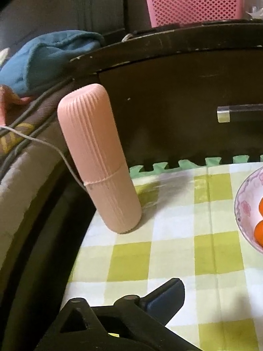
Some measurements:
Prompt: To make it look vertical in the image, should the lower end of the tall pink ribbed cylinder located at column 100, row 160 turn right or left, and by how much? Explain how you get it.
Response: Ends: lower column 130, row 230; upper column 79, row 88
Result: Turn it left by 20 degrees.

